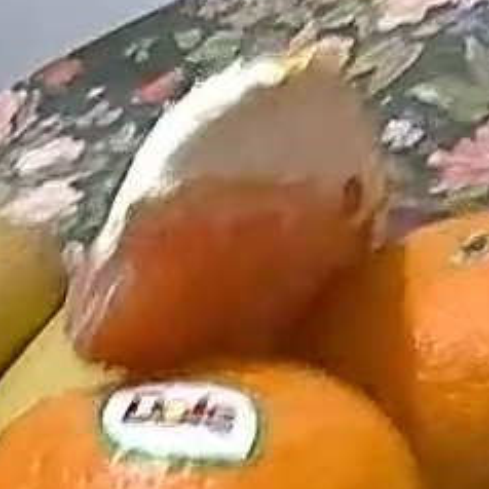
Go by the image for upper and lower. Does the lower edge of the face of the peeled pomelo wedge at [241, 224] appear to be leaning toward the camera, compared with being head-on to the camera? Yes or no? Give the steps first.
Normal (right, down, forward): x=0.76, y=0.48, z=-0.43
Result: No.
